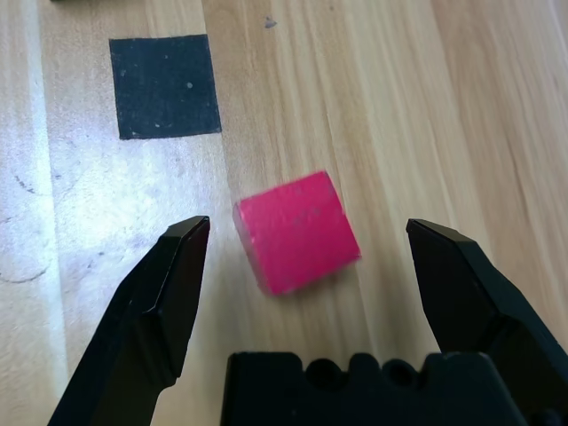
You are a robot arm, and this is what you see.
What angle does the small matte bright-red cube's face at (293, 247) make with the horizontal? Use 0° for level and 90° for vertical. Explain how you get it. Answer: Normal (right, down, forward): (0.14, -0.12, -0.98)
Up: (0.17, -0.17, -0.97)
Result: 3°
